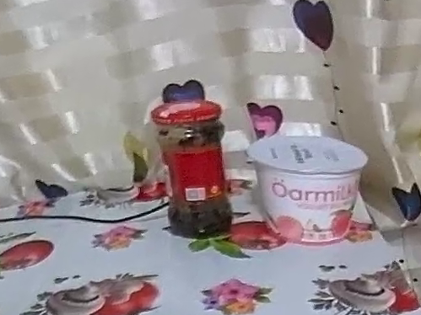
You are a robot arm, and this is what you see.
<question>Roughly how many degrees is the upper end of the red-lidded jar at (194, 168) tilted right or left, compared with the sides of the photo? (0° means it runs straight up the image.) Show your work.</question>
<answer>Ends: upper (185, 101); lower (203, 236)
Result: 8 degrees left</answer>
